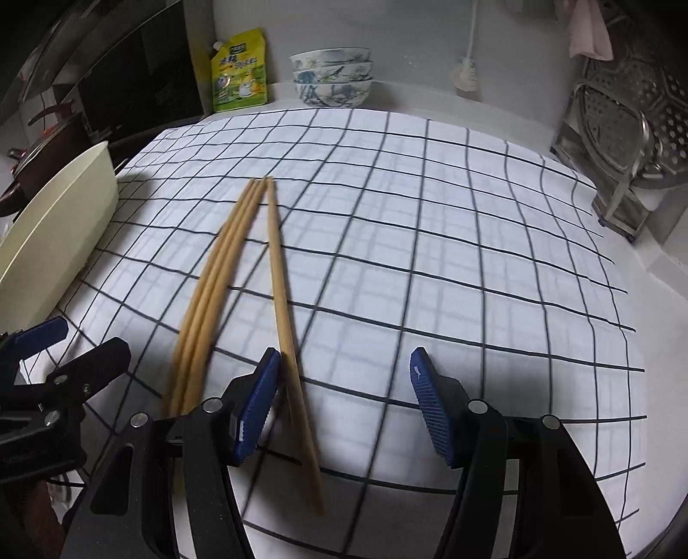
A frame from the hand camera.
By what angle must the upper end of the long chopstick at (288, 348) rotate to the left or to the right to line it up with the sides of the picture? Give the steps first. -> Ends: upper (271, 177); lower (323, 514)
Result: Turn it right by 9°.
